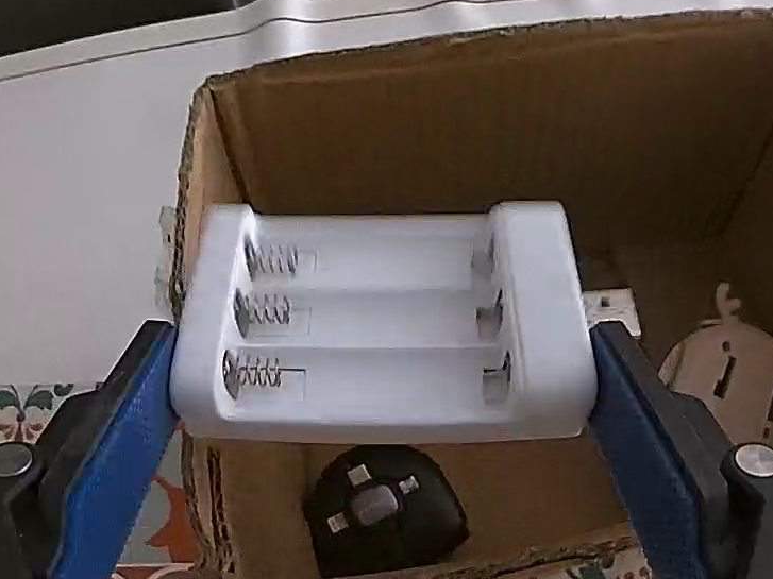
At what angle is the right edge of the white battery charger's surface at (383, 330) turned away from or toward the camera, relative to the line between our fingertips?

toward by 2 degrees

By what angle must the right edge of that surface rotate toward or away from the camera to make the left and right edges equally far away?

turn it away from the camera by 1 degree

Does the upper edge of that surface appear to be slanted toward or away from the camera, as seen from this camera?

away

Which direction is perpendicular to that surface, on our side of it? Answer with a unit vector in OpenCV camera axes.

[-0.02, -0.48, -0.88]

